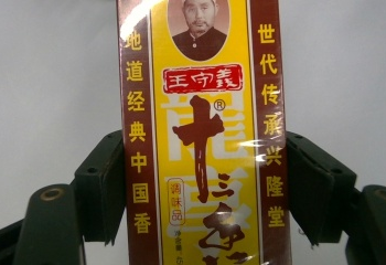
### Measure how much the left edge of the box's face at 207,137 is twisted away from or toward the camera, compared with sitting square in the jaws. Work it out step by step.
Normal (right, down, forward): (0.04, -0.01, -1.00)
Line between the fingertips: (1.00, 0.00, 0.07)
Result: 1 degree away

